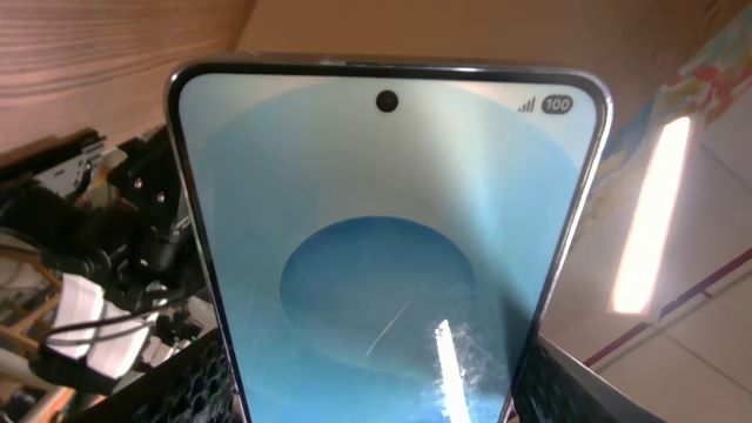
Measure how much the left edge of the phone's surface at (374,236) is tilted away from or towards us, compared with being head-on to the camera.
away by 2 deg
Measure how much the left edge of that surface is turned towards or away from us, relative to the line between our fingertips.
away by 1 deg
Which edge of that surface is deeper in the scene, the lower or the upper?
lower
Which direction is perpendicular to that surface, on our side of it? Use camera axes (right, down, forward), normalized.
[-0.03, 0.42, -0.91]
